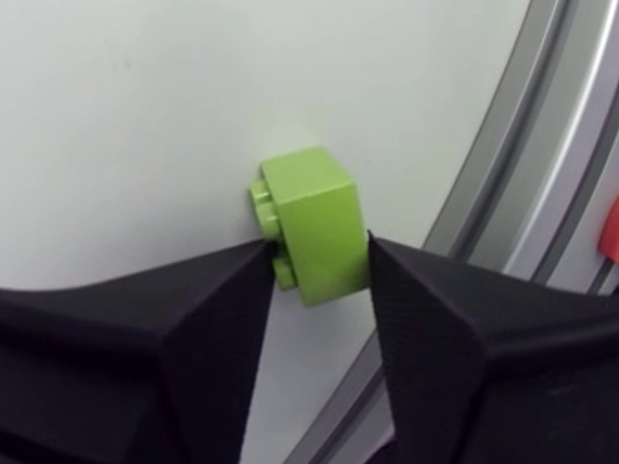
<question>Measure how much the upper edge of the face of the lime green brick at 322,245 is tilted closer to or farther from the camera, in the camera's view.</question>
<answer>Closer by 25 degrees.</answer>
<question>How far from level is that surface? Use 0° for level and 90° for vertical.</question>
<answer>6 degrees.</answer>
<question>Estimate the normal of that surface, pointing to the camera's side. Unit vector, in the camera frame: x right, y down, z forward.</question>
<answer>x=0.15, y=0.39, z=-0.91</answer>
